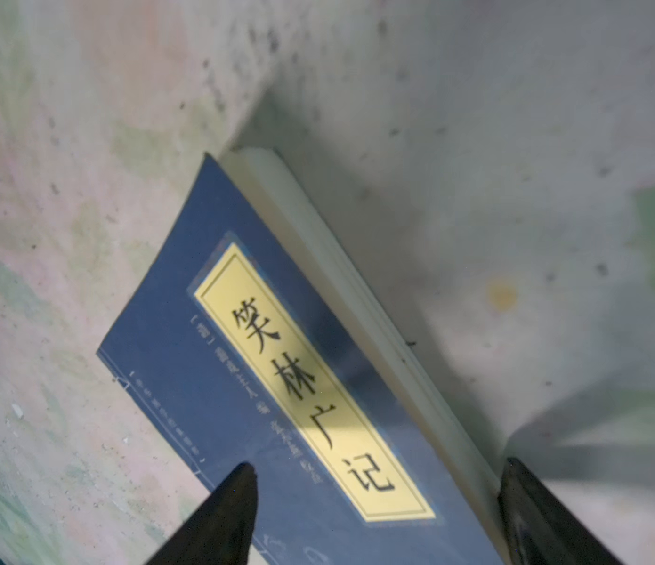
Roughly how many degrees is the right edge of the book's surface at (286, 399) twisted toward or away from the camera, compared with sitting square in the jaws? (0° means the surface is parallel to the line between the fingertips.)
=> 23° toward
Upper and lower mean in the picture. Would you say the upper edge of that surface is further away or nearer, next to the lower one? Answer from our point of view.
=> nearer
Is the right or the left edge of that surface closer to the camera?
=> right
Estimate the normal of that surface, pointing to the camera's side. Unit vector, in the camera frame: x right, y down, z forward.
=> [-0.49, 0.32, -0.81]
